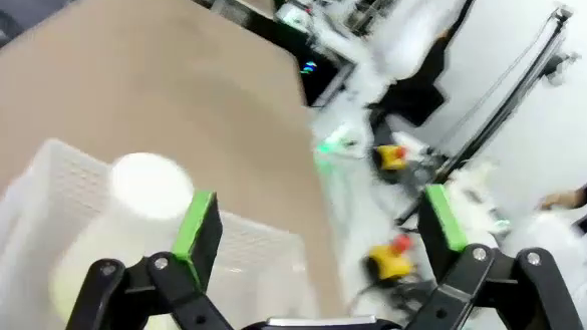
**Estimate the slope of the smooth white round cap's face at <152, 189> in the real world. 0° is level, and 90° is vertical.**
3°

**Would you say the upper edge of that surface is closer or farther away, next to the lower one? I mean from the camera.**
farther away

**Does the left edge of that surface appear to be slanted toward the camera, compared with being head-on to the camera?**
yes

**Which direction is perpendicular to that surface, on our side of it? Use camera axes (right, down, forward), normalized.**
x=0.55, y=-0.67, z=-0.50

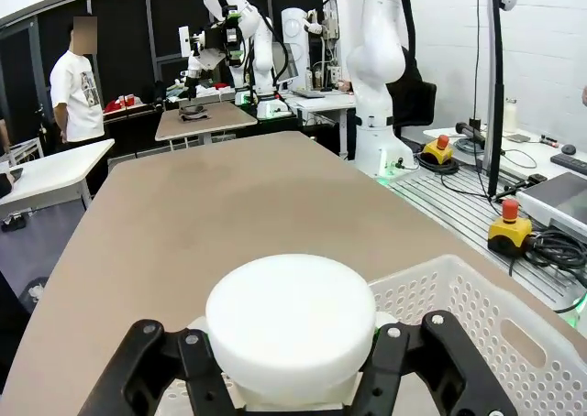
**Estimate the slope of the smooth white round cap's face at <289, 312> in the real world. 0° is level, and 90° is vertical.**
5°

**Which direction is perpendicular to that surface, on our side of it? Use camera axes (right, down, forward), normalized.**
x=-0.08, y=-0.86, z=-0.50

